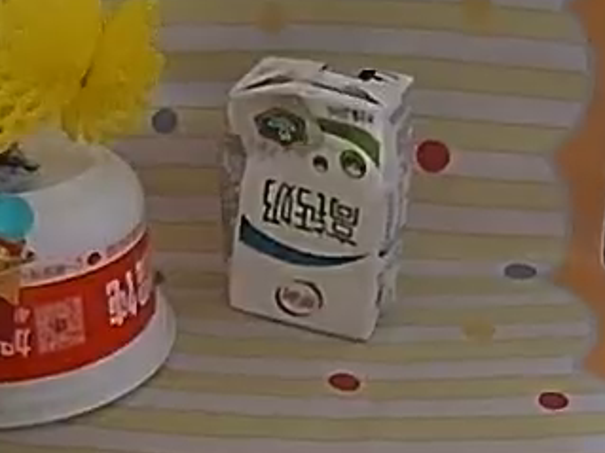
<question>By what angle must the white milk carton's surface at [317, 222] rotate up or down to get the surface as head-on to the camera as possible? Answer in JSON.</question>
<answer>{"turn": "up", "degrees": 19}</answer>
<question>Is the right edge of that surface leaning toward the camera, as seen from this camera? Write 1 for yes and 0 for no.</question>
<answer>1</answer>
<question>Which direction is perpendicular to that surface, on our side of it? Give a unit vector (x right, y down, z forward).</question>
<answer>[-0.44, 0.30, -0.85]</answer>
